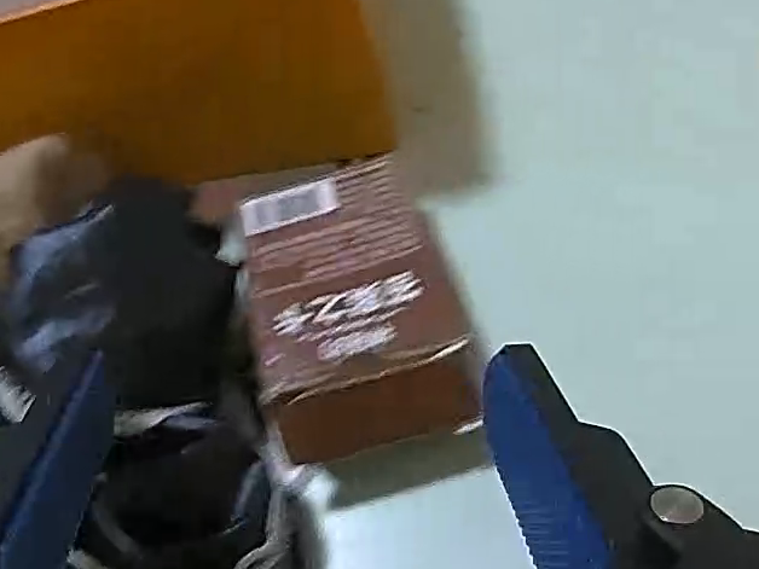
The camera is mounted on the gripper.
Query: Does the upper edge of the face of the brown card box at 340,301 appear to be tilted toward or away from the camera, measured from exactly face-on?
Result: Away
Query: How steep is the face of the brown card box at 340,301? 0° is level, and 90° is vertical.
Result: 3°
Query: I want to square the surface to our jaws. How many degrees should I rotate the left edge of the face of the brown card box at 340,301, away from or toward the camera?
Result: Turn it toward the camera by 12°
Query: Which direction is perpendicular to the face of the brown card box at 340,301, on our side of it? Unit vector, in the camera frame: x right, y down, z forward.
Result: [-0.13, -0.62, -0.77]
